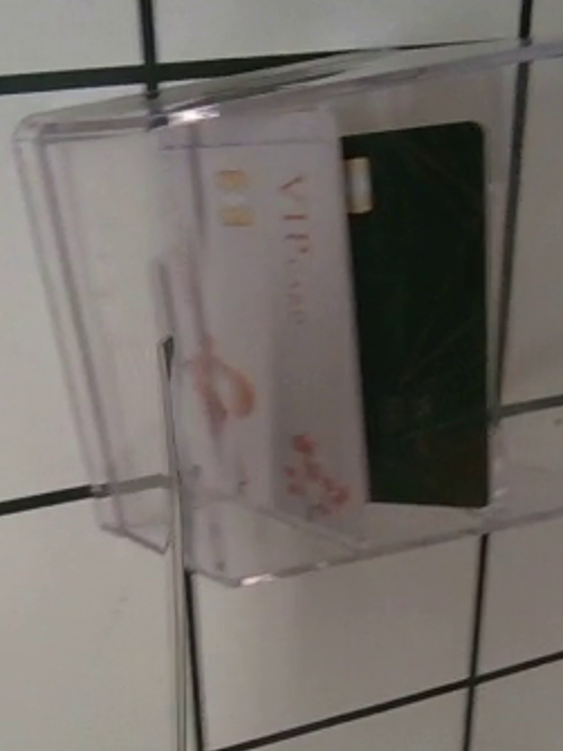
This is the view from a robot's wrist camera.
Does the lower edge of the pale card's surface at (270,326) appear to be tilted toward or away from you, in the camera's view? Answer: away
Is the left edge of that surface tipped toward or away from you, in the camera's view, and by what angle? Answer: away by 45°
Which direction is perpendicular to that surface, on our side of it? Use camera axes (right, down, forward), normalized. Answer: [-0.67, 0.33, -0.66]
